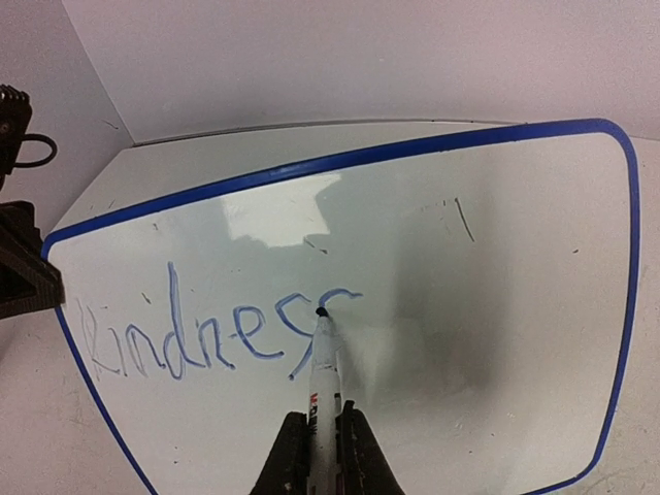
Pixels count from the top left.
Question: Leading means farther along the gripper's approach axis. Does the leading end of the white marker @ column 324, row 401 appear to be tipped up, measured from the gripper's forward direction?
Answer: No

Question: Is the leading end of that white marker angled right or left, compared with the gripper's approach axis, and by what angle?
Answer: 1 degree right

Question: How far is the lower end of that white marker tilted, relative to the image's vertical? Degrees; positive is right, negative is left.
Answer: 0

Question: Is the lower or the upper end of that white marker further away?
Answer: Upper

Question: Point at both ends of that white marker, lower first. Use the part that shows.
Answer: column 323, row 494 and column 324, row 307

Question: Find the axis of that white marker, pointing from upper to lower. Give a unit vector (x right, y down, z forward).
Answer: x=0.01, y=0.22, z=-0.98

